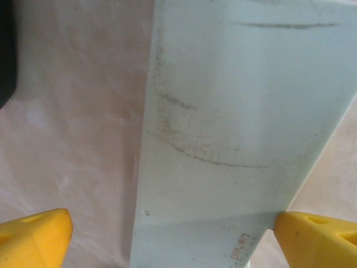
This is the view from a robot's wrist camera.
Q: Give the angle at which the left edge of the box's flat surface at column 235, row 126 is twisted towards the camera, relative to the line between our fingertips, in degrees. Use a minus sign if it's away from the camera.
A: -15
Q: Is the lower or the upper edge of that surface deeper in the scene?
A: Lower
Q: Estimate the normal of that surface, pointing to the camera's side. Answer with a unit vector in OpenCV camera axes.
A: (-0.25, 0.40, -0.88)
